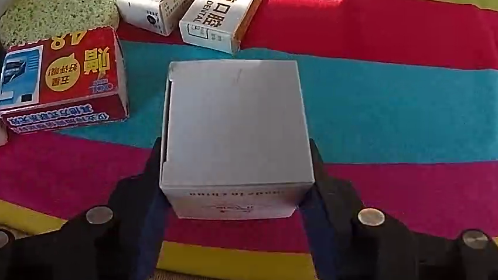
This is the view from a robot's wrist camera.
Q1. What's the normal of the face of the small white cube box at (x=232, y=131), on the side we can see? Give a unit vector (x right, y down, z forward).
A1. [0.02, -0.41, -0.91]

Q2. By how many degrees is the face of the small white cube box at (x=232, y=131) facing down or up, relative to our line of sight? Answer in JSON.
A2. {"direction": "up", "degrees": 25}

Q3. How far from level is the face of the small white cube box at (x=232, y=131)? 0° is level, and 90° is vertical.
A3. 5°

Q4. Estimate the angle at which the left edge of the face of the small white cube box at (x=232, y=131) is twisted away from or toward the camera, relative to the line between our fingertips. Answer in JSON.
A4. {"direction": "away", "degrees": 1}

